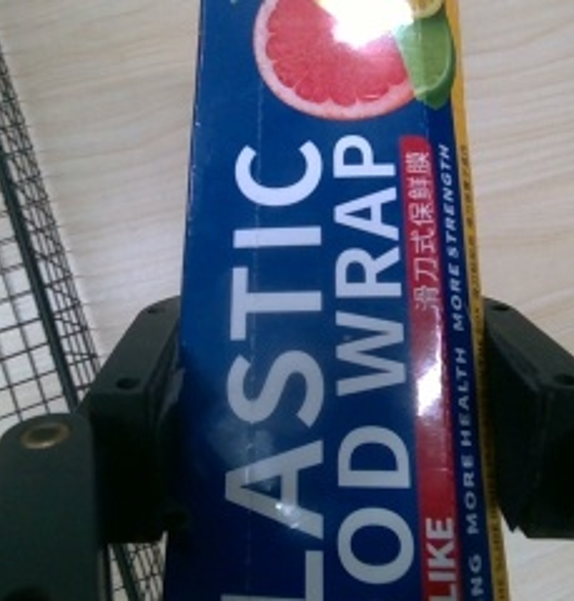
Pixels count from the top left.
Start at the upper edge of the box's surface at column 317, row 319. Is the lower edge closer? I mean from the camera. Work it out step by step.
Normal (right, down, forward): x=-0.05, y=-0.27, z=-0.96
Result: Yes

